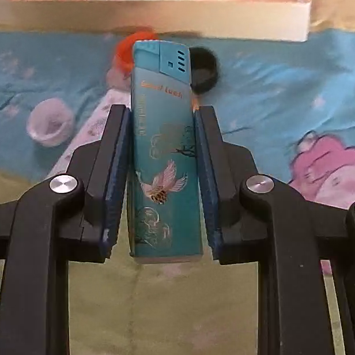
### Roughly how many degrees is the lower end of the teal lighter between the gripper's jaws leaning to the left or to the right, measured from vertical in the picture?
right by 1 degree

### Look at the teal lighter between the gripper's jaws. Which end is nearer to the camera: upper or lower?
lower

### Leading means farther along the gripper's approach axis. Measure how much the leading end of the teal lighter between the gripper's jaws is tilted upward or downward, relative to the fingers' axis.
up by 39 degrees

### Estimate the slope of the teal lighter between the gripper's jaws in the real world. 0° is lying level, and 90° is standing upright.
11 degrees

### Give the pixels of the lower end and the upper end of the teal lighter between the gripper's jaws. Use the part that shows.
(166, 263) and (161, 39)

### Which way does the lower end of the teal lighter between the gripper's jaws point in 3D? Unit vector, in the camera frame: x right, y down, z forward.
x=0.03, y=0.98, z=-0.20

